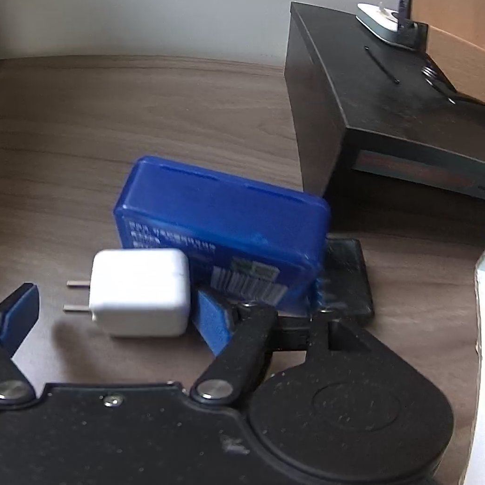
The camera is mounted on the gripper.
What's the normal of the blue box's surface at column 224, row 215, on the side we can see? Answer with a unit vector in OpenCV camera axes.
(0.09, -0.40, -0.91)

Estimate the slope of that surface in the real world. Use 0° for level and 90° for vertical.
12°

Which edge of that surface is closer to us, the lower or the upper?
the lower edge

